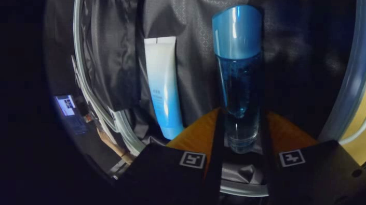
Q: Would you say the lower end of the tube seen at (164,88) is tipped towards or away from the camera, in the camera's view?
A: Away
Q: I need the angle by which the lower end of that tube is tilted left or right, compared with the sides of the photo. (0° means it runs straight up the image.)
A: 9° right
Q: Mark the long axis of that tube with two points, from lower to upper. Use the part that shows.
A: (175,139) and (159,36)
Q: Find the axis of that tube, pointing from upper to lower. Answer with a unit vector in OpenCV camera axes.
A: x=0.11, y=0.93, z=0.36
